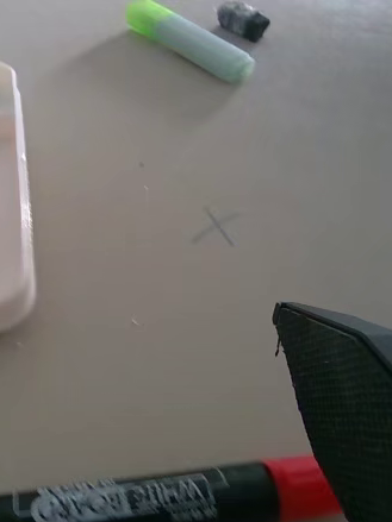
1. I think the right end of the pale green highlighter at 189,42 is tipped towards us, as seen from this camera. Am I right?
yes
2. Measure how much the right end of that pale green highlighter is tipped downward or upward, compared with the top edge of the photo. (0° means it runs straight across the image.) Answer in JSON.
{"direction": "down", "degrees": 26}
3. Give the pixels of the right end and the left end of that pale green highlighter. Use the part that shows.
251,73 and 125,11
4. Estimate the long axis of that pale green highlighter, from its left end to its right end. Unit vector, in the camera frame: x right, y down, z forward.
[0.77, 0.58, -0.27]
